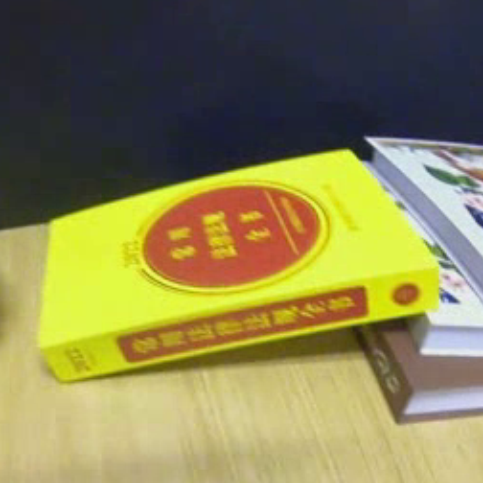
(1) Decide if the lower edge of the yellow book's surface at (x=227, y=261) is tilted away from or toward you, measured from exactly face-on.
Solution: toward
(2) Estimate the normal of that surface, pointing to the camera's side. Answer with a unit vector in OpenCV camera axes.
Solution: [-0.20, -0.79, -0.58]
